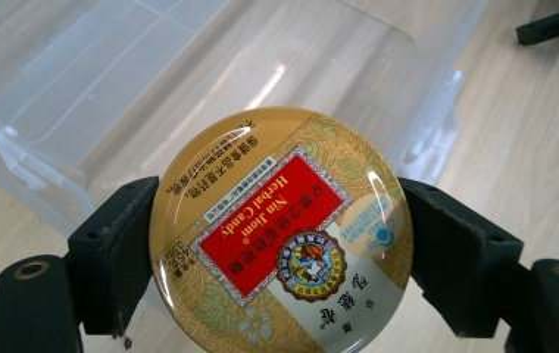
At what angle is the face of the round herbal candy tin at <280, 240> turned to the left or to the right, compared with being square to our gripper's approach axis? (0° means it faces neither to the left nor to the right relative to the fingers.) 2 deg right
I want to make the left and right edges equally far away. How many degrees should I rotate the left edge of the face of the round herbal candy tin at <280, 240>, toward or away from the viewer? turn it 7 deg away from the viewer
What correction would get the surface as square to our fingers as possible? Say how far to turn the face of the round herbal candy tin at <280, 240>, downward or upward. turn it 27 deg down
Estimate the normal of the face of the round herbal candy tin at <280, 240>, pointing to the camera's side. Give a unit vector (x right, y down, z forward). [0.12, -0.16, -0.98]
